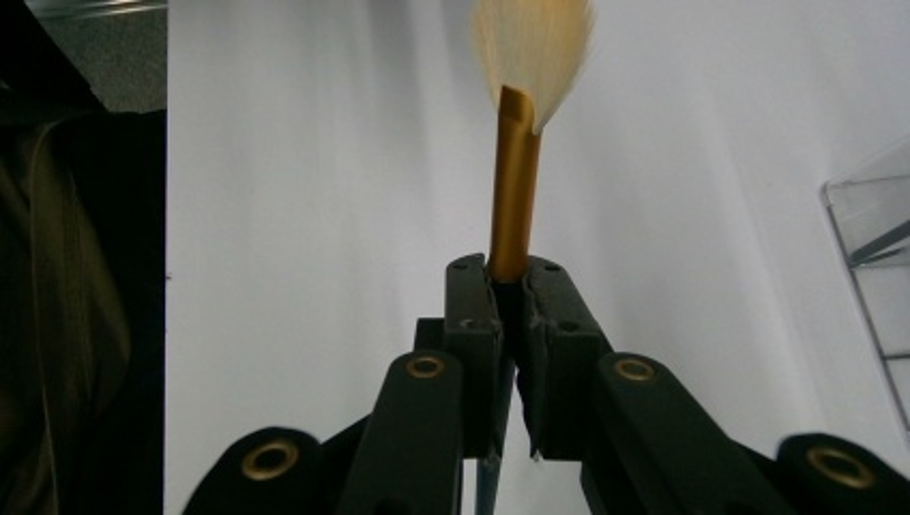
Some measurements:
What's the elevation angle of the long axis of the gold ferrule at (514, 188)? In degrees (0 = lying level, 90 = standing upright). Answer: 44 degrees.
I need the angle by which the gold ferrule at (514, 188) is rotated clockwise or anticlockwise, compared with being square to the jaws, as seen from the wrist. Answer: 0 degrees.
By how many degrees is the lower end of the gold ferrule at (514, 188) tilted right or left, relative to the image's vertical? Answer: 4 degrees left.
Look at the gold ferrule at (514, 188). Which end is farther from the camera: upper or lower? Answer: Lower.
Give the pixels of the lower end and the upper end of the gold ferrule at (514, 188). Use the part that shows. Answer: (506, 282) and (521, 89)
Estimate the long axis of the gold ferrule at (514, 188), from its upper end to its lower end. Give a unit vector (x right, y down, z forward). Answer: (-0.02, 0.89, 0.46)
